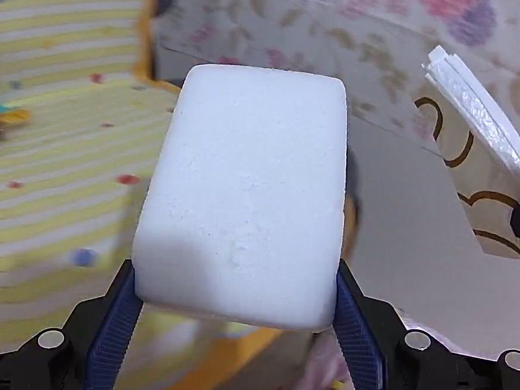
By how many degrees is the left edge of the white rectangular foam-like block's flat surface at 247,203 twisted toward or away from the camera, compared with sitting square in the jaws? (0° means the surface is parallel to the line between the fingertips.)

away by 2 deg

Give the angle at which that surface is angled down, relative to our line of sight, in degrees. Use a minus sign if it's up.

-25

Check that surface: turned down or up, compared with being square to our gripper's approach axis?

up

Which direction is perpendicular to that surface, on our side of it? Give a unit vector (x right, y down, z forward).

(0.06, -0.44, -0.90)

